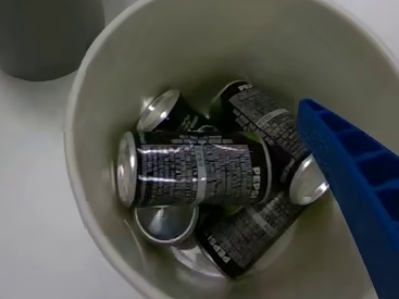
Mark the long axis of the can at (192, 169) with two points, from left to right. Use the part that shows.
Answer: (116, 166) and (271, 172)
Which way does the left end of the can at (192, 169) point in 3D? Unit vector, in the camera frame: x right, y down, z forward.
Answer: x=-0.96, y=-0.02, z=-0.28
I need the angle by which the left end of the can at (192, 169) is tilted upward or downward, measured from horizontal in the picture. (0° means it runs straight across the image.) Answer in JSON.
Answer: {"direction": "up", "degrees": 2}
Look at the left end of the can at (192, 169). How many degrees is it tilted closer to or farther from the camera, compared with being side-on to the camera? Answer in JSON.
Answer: {"direction": "closer", "degrees": 16}
